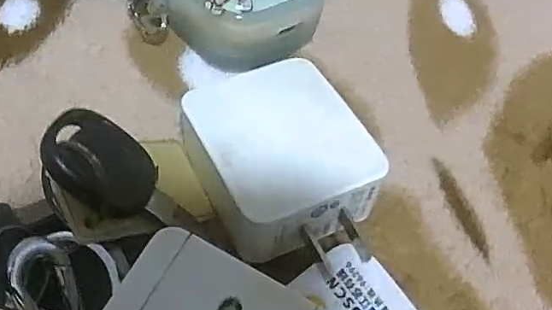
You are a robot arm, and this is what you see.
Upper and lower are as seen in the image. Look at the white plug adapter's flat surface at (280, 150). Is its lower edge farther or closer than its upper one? closer
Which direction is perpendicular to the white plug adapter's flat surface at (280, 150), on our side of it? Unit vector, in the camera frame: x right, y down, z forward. [0.10, -0.60, -0.79]
